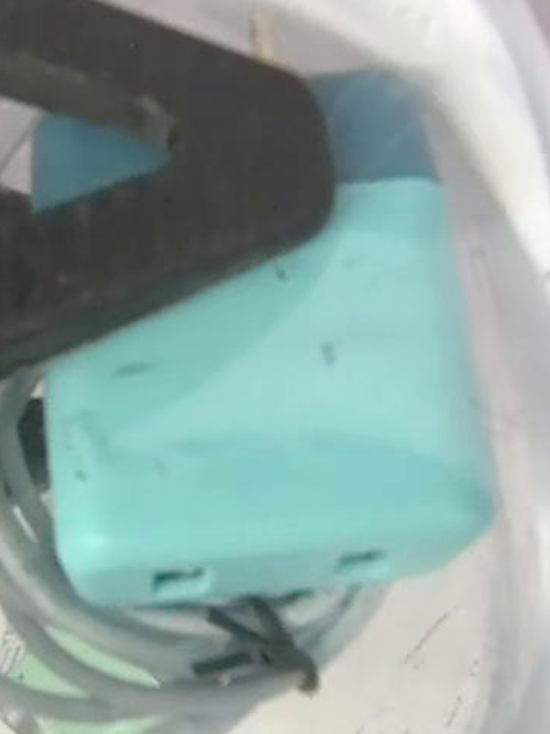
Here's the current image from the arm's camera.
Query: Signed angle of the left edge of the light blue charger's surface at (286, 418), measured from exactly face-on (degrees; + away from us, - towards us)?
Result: -5
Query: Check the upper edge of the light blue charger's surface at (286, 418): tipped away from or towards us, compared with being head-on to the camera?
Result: away
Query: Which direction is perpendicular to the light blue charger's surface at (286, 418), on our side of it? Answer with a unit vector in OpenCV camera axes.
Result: [0.08, -0.26, -0.96]
